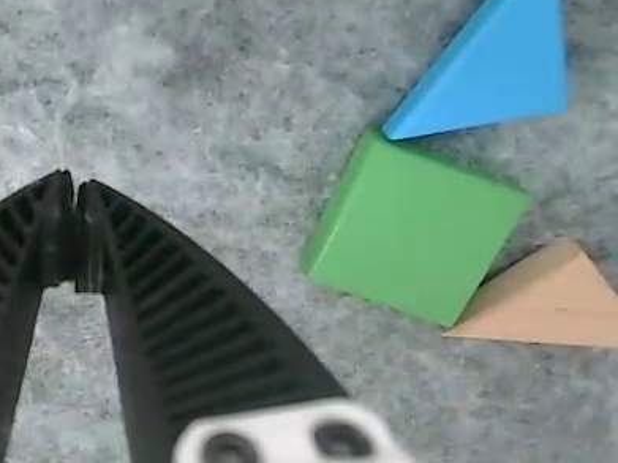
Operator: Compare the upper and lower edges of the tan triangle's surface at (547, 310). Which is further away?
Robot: lower
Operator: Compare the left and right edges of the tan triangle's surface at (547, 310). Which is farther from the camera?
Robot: right
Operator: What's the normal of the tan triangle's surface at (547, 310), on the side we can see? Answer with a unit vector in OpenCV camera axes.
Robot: [0.20, 0.53, -0.82]
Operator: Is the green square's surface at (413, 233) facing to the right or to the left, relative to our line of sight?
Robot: right
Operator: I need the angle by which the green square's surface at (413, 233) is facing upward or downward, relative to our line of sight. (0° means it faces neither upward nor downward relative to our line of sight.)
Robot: down by 31°
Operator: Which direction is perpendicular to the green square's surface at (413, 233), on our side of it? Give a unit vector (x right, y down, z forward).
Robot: [0.17, 0.50, -0.85]
